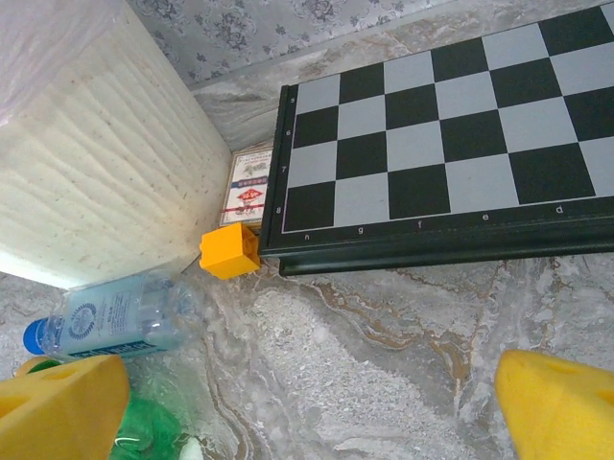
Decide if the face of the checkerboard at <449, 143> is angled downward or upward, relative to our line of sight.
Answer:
Upward.
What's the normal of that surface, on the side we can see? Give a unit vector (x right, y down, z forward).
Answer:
[-0.36, -0.45, -0.82]
